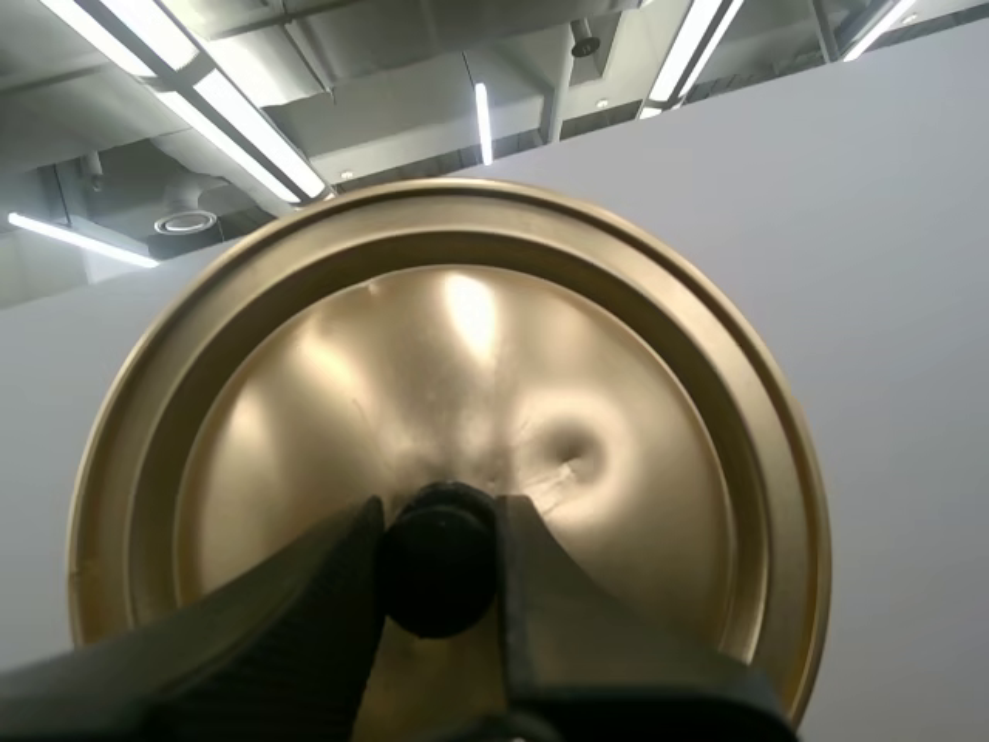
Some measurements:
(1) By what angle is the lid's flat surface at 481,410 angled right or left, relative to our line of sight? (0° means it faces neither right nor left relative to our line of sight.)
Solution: 3 degrees left
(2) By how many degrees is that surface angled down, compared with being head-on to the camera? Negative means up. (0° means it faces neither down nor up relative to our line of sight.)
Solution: -1
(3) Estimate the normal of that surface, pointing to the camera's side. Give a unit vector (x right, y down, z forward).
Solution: x=-0.04, y=-0.08, z=-1.00
